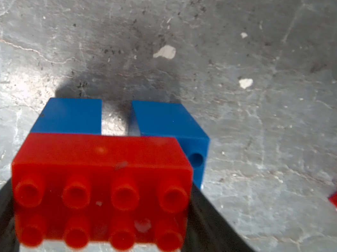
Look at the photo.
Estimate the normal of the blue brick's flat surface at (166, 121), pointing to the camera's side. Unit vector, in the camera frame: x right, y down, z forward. (0.16, -0.86, -0.49)
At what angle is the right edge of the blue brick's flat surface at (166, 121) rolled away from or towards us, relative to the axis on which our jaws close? Away by 2°.
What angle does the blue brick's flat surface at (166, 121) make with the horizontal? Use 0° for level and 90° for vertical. 87°.
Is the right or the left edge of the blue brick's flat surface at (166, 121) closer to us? Left.
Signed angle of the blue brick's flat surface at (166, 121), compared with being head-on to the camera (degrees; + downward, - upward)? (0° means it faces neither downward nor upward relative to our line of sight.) -61
